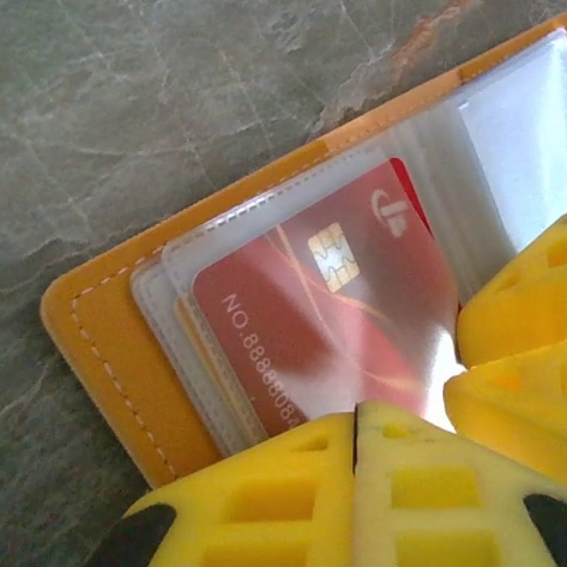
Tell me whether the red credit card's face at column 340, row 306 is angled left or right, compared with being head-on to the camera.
right

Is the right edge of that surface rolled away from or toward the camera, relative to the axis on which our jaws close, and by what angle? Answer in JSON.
{"direction": "away", "degrees": 41}

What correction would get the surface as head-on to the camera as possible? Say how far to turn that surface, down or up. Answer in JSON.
{"turn": "down", "degrees": 1}

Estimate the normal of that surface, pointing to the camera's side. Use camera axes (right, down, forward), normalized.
(0.52, -0.05, -0.85)

